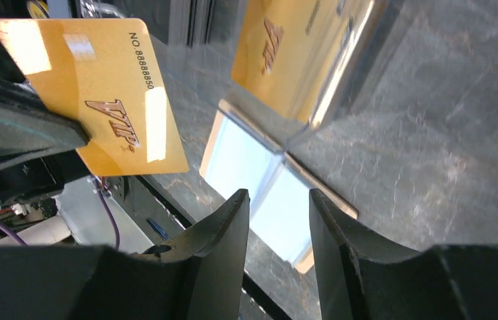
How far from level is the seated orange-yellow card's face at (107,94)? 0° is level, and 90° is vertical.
44 degrees.
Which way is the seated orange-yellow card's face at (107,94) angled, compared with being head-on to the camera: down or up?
Down.
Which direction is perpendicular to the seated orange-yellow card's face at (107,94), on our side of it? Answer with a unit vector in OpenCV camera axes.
x=0.00, y=0.68, z=-0.73
